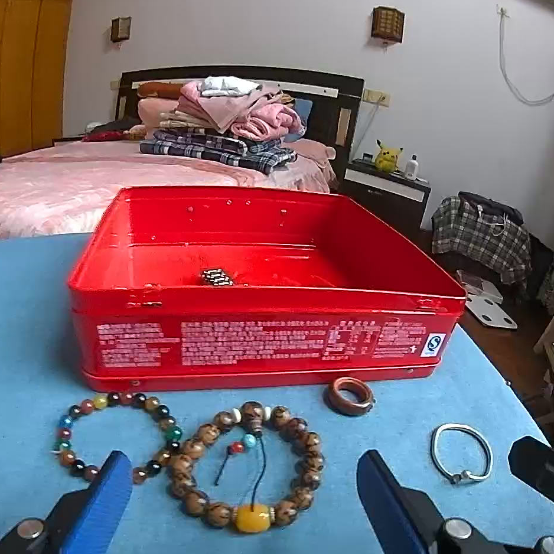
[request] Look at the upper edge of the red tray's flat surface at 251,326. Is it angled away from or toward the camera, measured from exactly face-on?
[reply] toward
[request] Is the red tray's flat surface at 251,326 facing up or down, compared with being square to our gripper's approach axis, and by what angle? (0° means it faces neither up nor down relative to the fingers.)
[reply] 25° down
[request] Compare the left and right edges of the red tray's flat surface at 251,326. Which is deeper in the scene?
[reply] right
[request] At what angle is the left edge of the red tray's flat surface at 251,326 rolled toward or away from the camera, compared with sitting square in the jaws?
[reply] 9° toward
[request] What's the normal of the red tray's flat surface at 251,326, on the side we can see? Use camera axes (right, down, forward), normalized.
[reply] [0.24, 0.45, -0.86]
